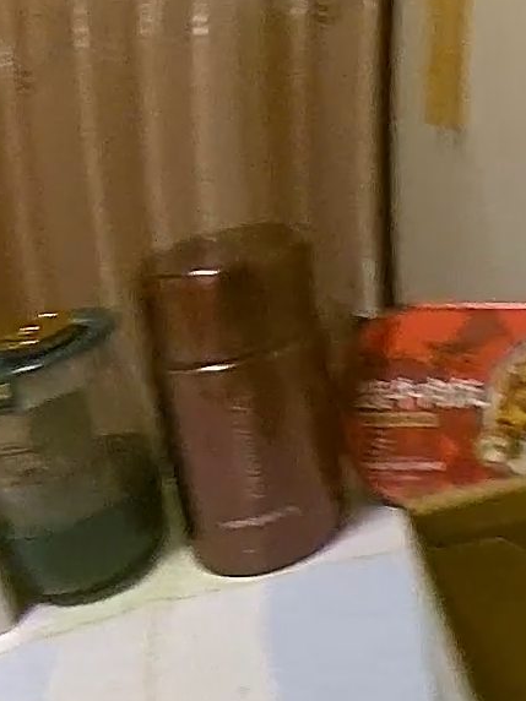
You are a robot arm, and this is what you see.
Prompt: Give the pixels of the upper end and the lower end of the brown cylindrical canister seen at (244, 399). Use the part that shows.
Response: (219, 231) and (280, 568)

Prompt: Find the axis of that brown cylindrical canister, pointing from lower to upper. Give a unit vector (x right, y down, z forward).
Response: x=-0.20, y=-0.95, z=-0.23

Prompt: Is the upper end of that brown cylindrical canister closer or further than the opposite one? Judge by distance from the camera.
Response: Closer.

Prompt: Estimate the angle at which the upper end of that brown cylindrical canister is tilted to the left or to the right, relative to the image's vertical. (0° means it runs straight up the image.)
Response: Left by 10 degrees.

